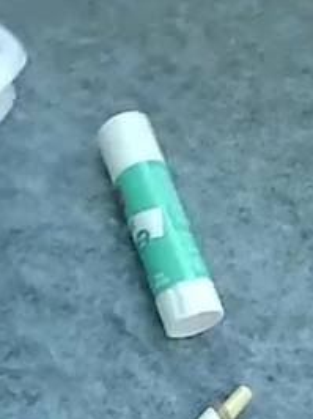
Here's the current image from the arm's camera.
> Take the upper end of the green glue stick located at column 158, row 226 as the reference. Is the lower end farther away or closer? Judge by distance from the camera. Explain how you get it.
Ends: lower column 197, row 334; upper column 118, row 114
Axis, upper to lower (right, down, forward): [0.31, 0.82, -0.48]
Result: Closer
